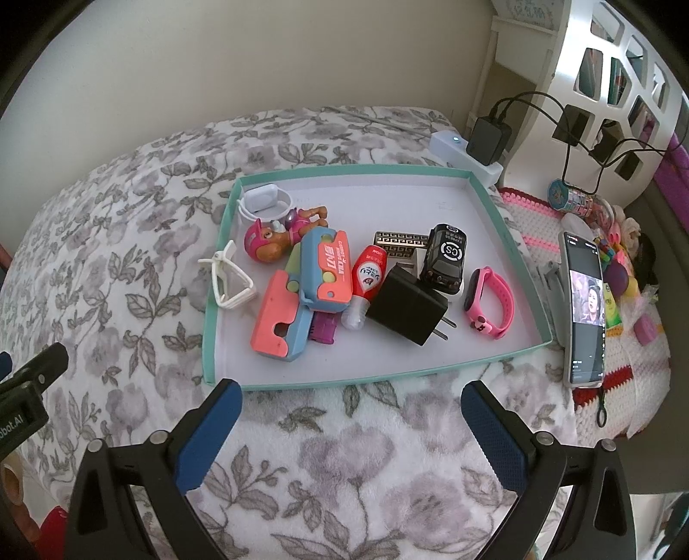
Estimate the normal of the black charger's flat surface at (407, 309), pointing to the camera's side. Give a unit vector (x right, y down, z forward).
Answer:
x=-0.33, y=0.18, z=-0.93
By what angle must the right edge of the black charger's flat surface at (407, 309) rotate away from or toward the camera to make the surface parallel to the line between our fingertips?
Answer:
Turn it 18° away from the camera
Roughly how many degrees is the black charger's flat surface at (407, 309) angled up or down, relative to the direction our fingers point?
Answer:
1° down
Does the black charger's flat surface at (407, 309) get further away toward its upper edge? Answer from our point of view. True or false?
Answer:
False
